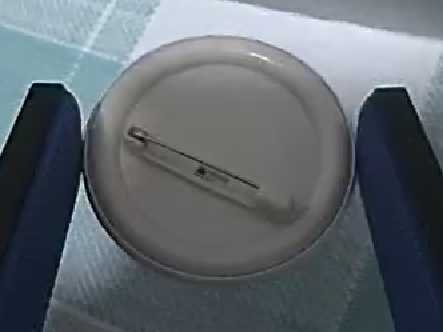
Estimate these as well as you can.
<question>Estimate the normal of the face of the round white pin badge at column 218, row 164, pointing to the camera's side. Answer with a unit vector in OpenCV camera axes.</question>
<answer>[-0.01, -0.24, -0.97]</answer>
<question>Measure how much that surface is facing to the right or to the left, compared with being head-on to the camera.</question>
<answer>Left by 1°</answer>
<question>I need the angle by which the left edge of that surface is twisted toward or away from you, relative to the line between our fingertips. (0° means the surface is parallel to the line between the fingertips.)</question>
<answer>Away by 1°</answer>
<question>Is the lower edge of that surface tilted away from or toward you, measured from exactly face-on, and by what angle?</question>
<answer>Toward by 14°</answer>
